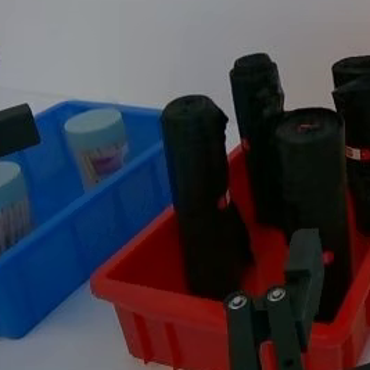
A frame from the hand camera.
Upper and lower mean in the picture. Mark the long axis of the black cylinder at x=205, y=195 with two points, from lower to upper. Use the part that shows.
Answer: x=224, y=298 and x=186, y=96
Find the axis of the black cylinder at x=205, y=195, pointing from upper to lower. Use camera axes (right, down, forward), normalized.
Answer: (0.18, 0.82, 0.54)
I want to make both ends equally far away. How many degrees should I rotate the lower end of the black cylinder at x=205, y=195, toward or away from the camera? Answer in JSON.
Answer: {"turn": "toward", "degrees": 35}
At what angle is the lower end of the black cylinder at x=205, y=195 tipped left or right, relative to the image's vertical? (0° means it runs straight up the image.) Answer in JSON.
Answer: {"direction": "right", "degrees": 10}
